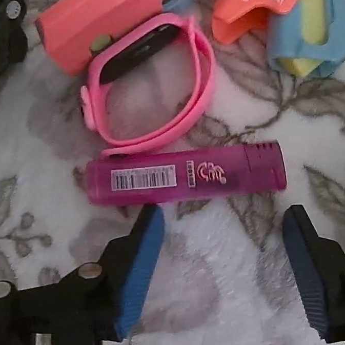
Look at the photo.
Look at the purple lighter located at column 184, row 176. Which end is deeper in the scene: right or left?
the left end

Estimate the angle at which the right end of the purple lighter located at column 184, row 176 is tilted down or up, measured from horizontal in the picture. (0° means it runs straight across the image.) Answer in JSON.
{"direction": "up", "degrees": 6}

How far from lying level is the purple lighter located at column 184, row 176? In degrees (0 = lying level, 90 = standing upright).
1°

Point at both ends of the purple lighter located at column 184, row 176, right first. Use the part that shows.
column 284, row 164 and column 85, row 185

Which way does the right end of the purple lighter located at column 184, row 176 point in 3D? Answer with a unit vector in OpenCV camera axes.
(0.98, -0.10, -0.17)

